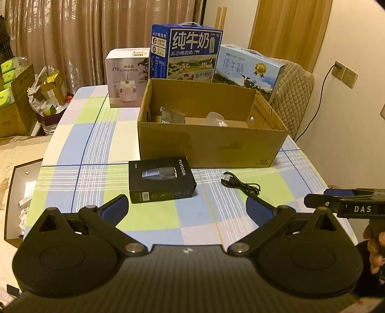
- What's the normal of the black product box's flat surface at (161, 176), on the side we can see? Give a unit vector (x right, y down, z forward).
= [0.14, -0.70, -0.70]
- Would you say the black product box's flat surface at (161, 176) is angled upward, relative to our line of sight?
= yes
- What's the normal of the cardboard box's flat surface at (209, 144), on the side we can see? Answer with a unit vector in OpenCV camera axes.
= [0.10, 0.73, -0.68]
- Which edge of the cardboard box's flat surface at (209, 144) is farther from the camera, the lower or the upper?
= the lower edge
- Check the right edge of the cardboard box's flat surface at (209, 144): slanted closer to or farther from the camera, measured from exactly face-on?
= farther from the camera
